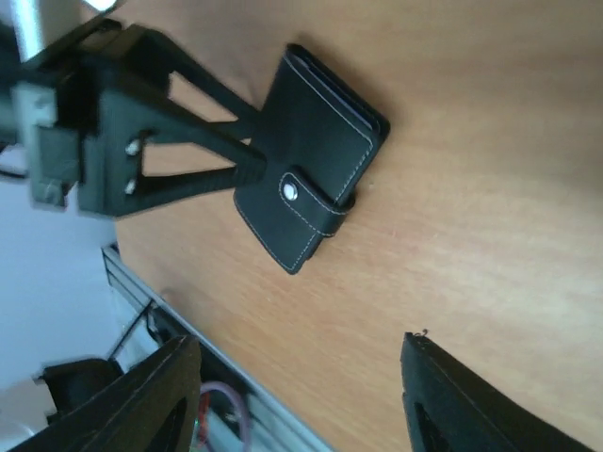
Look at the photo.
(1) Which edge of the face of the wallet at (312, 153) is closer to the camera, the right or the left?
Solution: the right edge
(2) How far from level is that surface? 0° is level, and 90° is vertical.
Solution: 3 degrees
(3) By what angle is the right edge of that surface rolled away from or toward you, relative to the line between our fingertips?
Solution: toward me by 46 degrees
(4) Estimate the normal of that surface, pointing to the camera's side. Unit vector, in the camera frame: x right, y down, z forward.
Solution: [-0.72, 0.21, -0.66]
